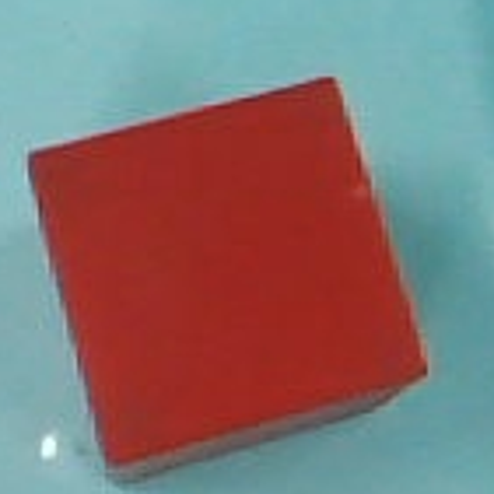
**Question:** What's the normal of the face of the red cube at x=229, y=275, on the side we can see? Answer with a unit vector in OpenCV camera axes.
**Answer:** x=0.07, y=-0.22, z=-0.97

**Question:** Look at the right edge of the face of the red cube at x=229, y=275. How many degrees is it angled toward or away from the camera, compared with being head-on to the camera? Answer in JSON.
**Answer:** {"direction": "away", "degrees": 3}

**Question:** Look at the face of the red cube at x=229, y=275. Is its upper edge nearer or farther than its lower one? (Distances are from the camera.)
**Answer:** farther

